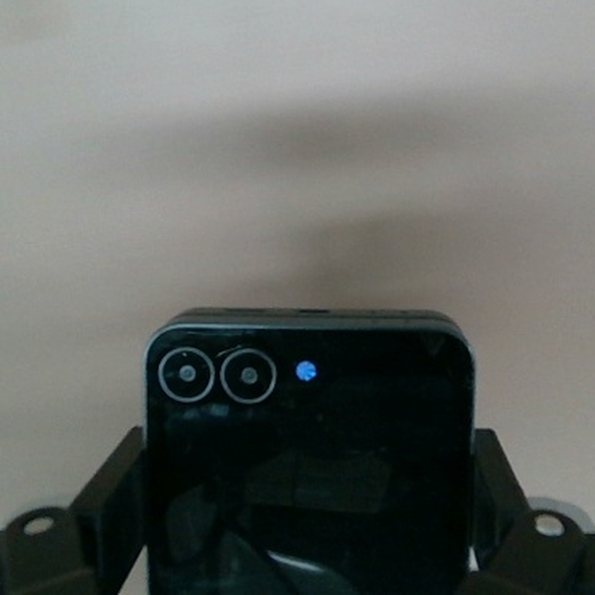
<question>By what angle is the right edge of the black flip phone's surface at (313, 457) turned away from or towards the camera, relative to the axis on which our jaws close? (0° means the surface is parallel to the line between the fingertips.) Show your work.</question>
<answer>Normal (right, down, forward): x=-0.07, y=0.21, z=-0.97
Line between the fingertips: x=1.00, y=-0.01, z=-0.09
Result: 1° away.</answer>
